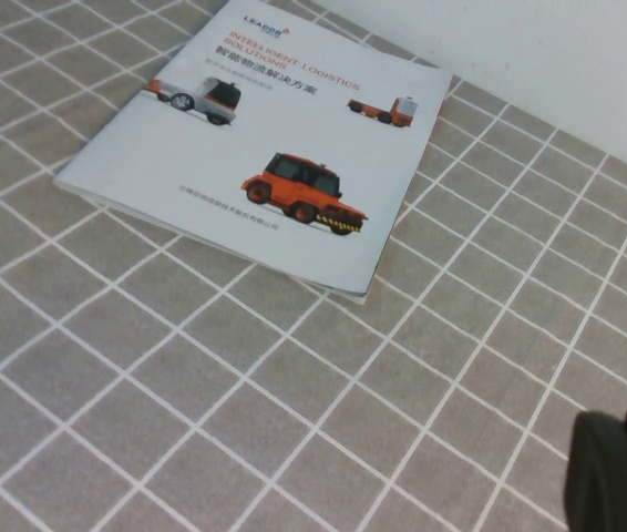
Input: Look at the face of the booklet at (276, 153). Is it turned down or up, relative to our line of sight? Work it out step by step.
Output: Normal (right, down, forward): [0.18, -0.65, -0.74]
Result: up
